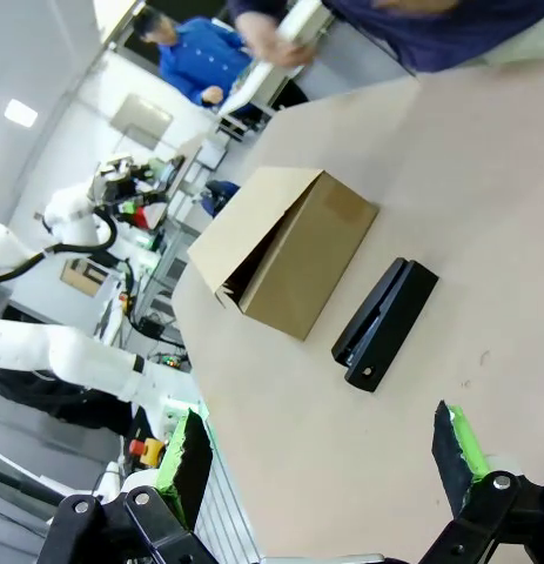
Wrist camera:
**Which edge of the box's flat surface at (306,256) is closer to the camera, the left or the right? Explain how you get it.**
Normal (right, down, forward): [0.30, 0.27, -0.91]
Result: the left edge

